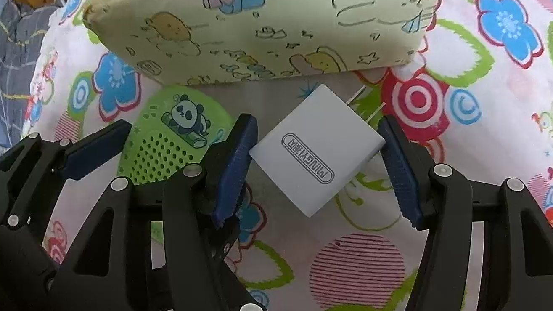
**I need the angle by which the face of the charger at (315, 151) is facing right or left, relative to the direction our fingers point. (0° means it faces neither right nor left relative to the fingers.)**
7° left

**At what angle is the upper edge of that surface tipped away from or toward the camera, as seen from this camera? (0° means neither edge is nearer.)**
5° away from the camera

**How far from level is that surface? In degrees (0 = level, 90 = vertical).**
5°

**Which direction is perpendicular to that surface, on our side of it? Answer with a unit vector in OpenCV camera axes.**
(-0.24, -0.07, -0.97)

